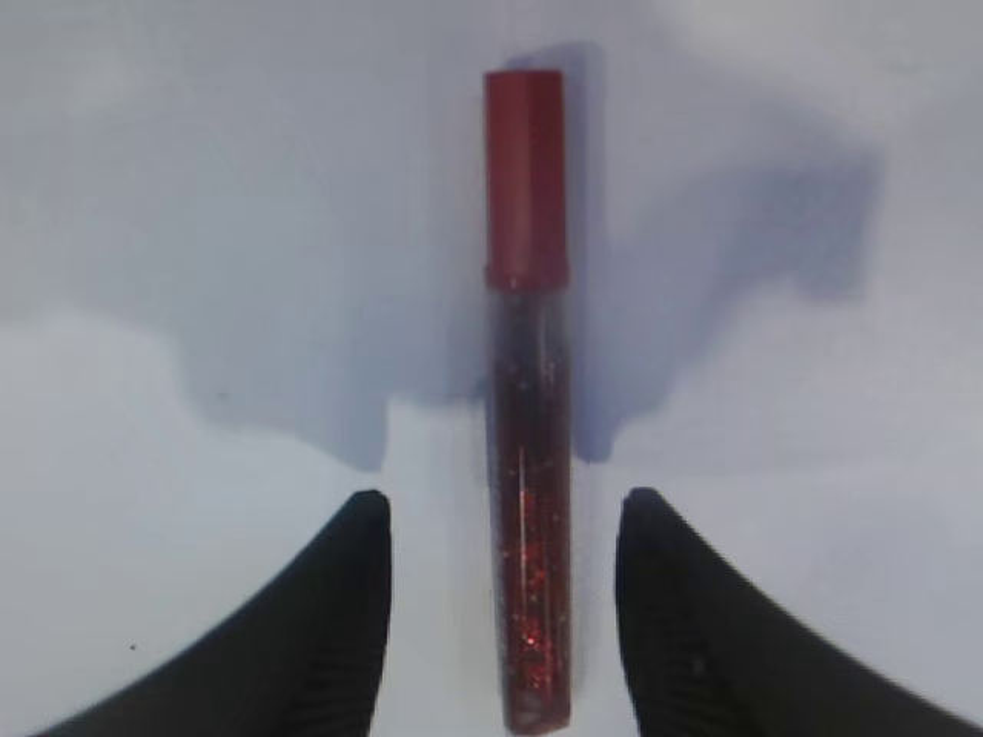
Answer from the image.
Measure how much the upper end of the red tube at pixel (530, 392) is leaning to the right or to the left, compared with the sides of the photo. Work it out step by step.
Ends: upper (526, 71); lower (536, 734)
Result: left by 1 degree

